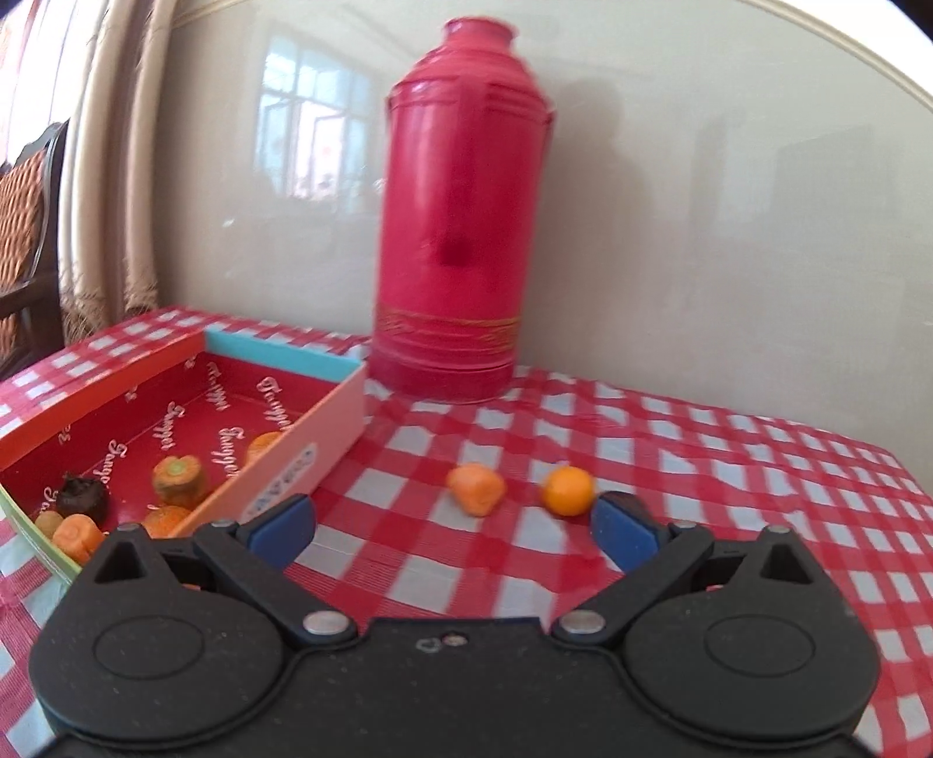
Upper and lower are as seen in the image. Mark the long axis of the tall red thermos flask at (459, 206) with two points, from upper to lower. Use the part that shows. (475, 17) and (444, 401)
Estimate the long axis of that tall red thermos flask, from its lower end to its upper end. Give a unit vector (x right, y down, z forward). (0.09, -0.90, -0.44)
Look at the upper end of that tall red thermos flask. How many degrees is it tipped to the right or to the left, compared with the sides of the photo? 5 degrees to the right
